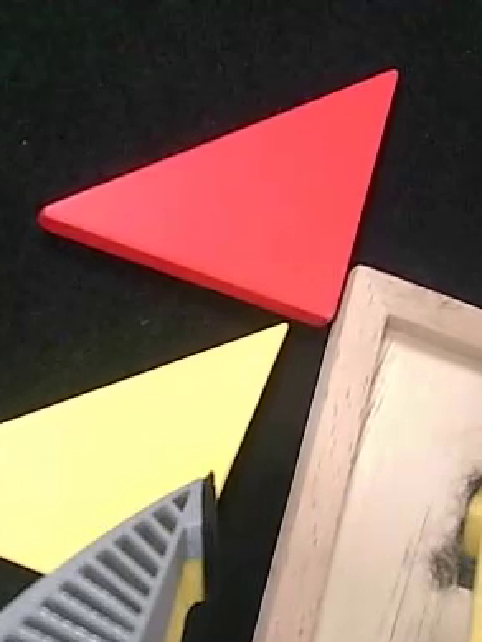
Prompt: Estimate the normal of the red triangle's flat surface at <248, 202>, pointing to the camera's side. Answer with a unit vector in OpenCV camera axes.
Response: [0.21, -0.23, -0.95]

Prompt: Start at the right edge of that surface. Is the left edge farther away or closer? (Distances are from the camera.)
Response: closer

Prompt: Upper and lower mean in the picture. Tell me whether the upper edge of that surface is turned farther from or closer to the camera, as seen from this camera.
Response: farther from the camera

